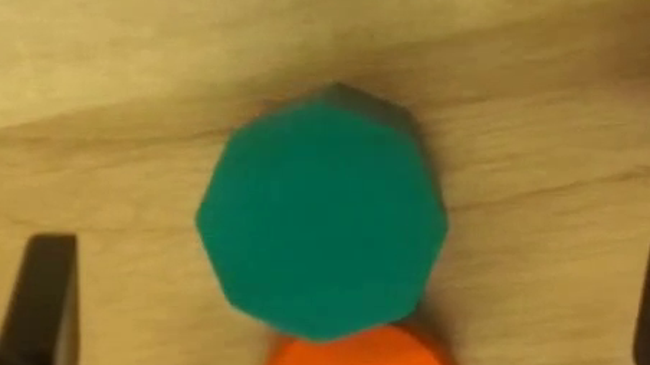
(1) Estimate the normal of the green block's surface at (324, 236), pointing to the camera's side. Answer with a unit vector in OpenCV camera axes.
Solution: x=-0.07, y=0.23, z=-0.97
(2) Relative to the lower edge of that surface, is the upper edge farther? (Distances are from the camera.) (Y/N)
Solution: N
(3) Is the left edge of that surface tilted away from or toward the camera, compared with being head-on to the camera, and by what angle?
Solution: 4 deg away from the camera.
